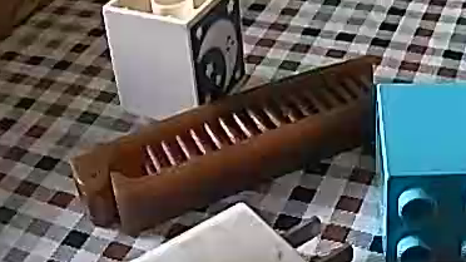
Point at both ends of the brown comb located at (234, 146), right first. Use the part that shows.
(385, 84) and (84, 208)

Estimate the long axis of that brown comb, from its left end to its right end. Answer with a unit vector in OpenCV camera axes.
[0.89, -0.35, 0.29]

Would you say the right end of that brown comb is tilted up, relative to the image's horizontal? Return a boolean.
True

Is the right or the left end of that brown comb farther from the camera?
Right.

